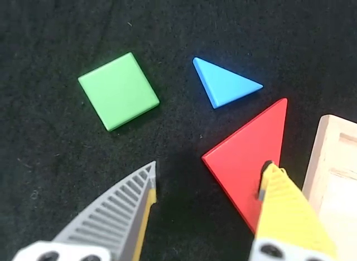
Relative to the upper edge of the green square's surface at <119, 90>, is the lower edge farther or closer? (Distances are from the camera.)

closer

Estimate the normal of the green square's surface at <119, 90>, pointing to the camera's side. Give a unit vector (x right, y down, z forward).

[0.16, -0.10, -0.98]

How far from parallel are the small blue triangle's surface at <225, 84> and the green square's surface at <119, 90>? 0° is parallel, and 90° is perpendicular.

1°

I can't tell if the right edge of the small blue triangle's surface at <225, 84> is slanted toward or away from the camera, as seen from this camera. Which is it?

away

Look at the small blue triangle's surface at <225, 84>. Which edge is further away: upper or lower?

upper

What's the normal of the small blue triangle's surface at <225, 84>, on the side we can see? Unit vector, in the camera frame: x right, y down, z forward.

[0.15, -0.11, -0.98]

